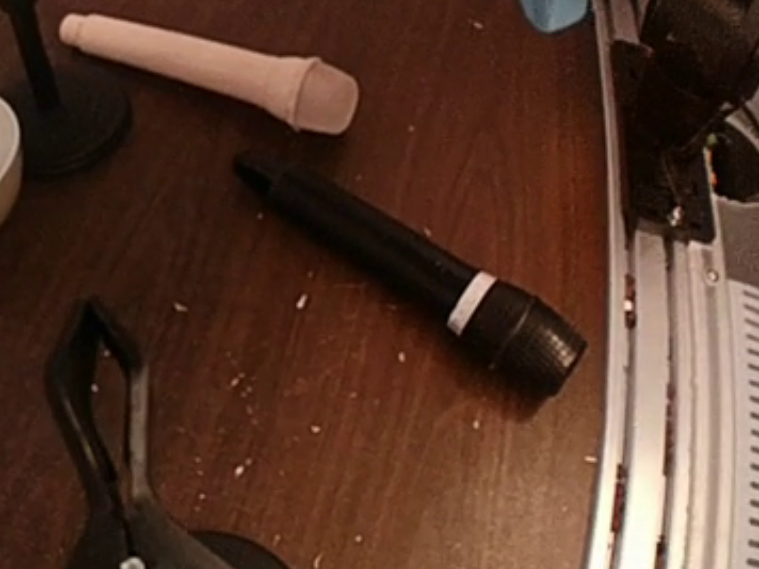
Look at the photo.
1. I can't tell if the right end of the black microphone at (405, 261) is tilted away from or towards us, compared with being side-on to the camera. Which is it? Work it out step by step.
Ends: right (571, 371); left (236, 157)
Axis, left to right (right, down, forward): [0.80, 0.52, -0.31]
Result: Towards us
